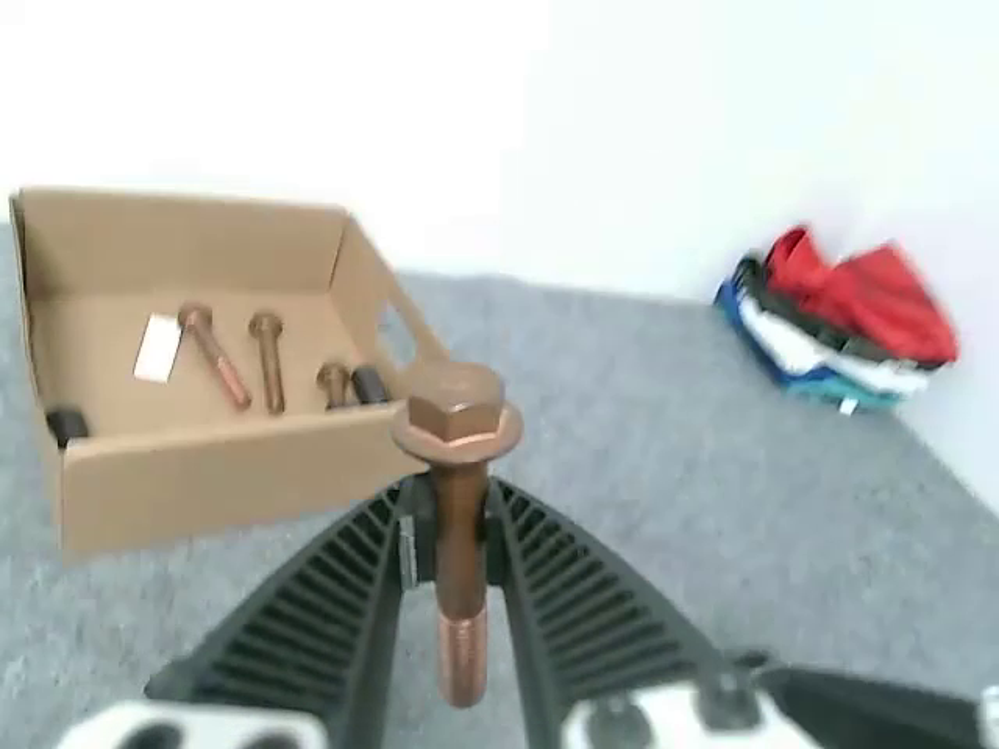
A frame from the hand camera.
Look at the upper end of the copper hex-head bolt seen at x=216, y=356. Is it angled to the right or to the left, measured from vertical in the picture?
left
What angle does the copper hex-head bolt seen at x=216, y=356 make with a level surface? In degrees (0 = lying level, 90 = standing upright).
7 degrees
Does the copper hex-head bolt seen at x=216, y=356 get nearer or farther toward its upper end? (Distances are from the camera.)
farther
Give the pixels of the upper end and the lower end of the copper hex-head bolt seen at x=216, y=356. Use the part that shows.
x=185, y=303 and x=246, y=408
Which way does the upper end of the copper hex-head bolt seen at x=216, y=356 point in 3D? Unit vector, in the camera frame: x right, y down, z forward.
x=-0.56, y=-0.74, z=0.36
